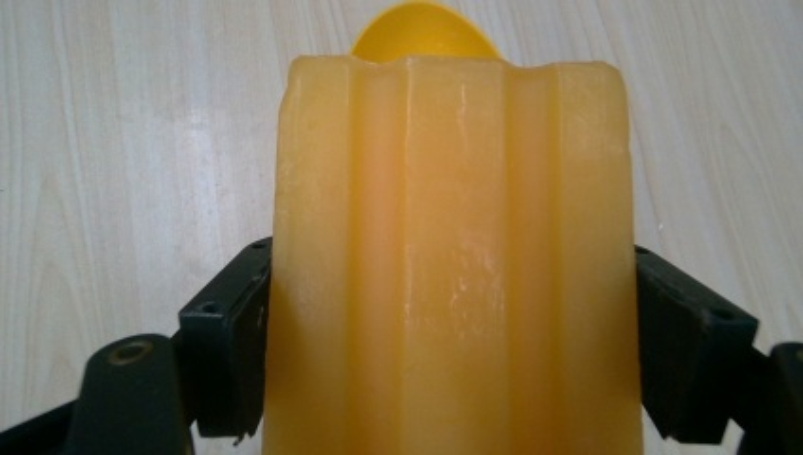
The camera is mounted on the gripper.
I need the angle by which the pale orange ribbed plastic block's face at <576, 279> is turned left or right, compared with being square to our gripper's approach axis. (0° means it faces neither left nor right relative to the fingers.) 1 degree left
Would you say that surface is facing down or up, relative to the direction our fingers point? up
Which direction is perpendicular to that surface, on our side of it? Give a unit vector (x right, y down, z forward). x=-0.01, y=-0.09, z=-1.00
